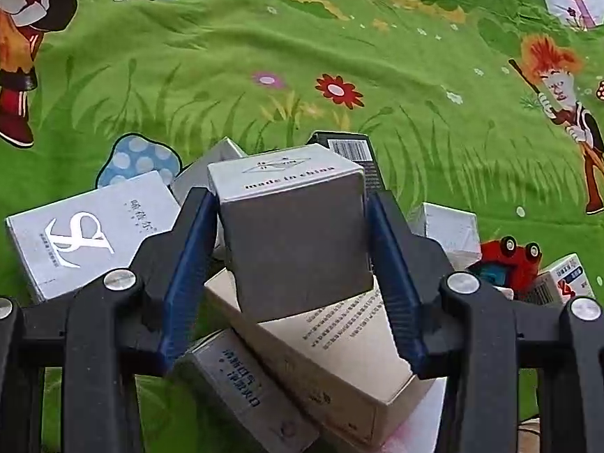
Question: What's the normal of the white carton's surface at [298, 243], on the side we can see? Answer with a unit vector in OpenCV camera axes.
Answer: (0.21, 0.38, -0.90)

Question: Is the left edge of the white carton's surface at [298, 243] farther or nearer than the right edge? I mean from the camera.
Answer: nearer

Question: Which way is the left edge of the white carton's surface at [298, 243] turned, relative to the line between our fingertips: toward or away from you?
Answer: toward

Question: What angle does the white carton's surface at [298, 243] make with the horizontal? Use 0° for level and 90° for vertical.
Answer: 46°

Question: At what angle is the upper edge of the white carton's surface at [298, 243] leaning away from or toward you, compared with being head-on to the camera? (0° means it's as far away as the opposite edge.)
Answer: 25° toward

